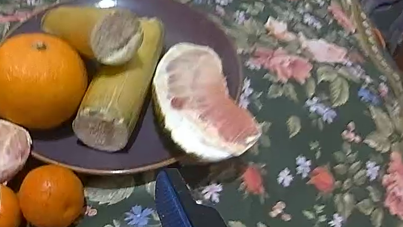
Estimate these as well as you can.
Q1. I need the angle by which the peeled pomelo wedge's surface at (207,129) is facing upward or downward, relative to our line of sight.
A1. up by 40°

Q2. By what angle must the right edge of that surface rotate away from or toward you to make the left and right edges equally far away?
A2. turn it toward me by 6°

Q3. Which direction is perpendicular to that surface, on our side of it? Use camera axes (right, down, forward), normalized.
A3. [0.06, -0.67, -0.74]

